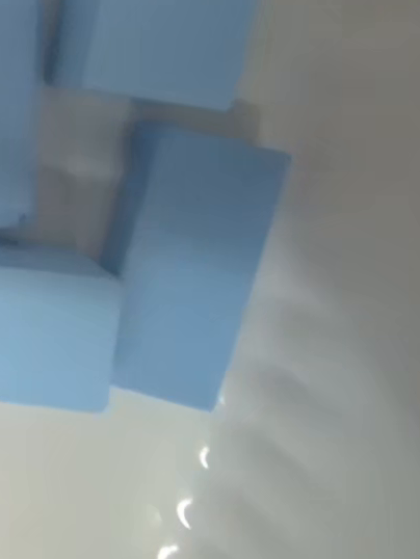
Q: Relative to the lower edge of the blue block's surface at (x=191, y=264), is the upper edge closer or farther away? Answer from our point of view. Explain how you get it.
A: Normal (right, down, forward): x=0.42, y=0.27, z=-0.87
Result: closer
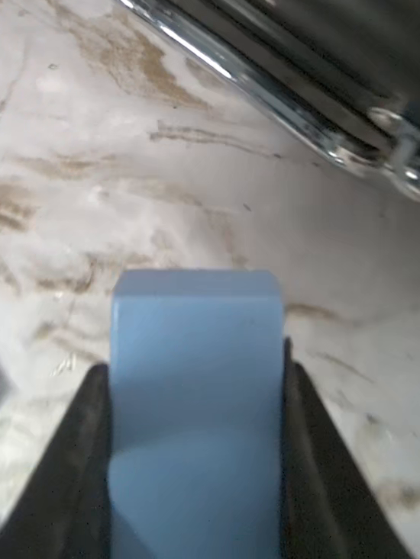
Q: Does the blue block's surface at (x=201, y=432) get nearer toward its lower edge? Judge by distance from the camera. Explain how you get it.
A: Normal (right, down, forward): x=0.05, y=0.24, z=-0.97
Result: no
